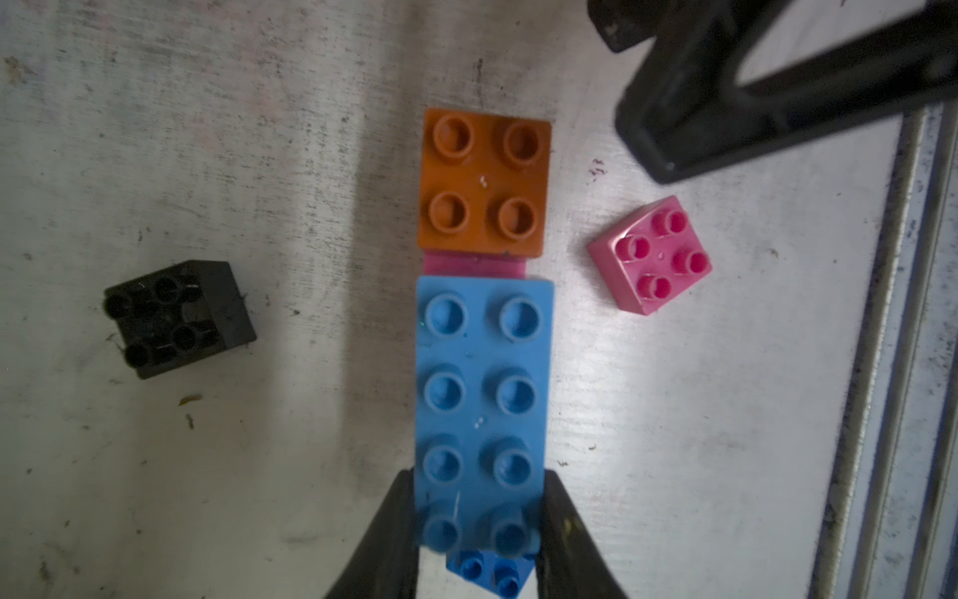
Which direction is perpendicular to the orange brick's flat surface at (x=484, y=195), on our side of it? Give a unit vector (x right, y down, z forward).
x=0.05, y=0.05, z=-1.00

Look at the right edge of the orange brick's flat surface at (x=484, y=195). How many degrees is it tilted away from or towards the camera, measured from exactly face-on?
4° away

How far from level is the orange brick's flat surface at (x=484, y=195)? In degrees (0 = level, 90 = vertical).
3°

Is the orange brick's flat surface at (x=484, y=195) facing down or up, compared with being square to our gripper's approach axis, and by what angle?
24° up

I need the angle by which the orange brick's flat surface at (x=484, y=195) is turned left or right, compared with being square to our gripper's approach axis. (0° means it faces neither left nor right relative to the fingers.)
3° right

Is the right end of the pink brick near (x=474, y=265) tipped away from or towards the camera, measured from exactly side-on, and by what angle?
1° away

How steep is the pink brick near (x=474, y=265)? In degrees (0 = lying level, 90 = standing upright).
3°

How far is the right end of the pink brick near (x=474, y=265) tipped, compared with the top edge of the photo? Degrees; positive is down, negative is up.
4

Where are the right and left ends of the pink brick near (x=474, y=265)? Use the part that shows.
(x=525, y=269) and (x=423, y=262)

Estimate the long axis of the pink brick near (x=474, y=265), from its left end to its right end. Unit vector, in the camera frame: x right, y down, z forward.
x=1.00, y=0.06, z=0.03

